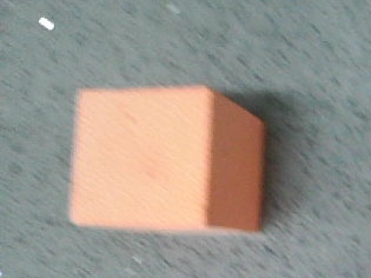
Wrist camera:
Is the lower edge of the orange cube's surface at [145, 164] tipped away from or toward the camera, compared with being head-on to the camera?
toward
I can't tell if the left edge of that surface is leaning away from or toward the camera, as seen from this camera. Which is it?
away
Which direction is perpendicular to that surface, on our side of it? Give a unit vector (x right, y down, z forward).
[-0.45, -0.21, -0.87]
